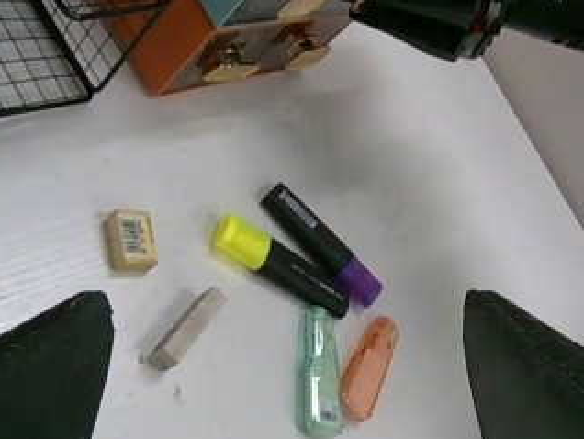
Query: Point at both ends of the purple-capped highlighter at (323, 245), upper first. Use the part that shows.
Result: (270, 192) and (376, 299)
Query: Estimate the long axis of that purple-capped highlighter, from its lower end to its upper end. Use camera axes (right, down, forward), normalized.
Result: [-0.70, -0.70, -0.09]
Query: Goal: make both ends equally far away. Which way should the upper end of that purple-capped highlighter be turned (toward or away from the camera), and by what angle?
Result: turn it away from the camera by 8 deg
